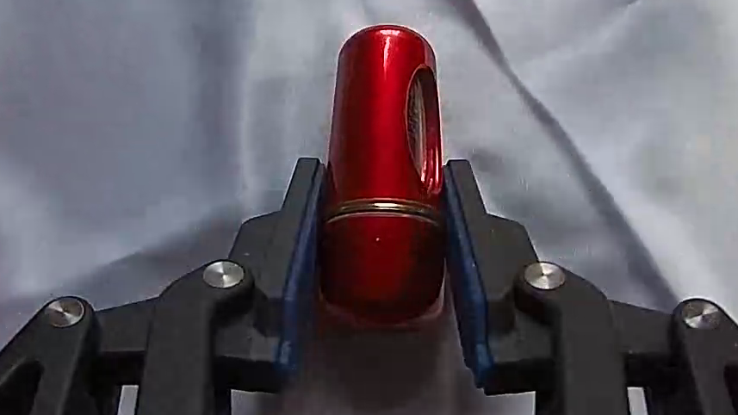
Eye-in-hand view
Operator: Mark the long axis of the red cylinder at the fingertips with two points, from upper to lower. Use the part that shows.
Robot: column 385, row 25 and column 381, row 326
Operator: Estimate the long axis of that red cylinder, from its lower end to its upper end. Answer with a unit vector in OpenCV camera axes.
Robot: [0.02, -0.94, 0.35]
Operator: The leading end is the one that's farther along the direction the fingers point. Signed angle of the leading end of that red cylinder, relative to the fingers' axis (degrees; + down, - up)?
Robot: -35
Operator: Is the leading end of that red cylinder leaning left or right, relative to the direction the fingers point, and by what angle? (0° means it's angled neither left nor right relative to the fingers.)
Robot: 1° right
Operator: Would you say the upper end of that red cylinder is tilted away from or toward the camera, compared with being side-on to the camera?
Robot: Away from the camera
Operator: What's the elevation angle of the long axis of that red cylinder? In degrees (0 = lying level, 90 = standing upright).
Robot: 5°
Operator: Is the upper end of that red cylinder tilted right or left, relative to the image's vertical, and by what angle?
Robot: 1° right
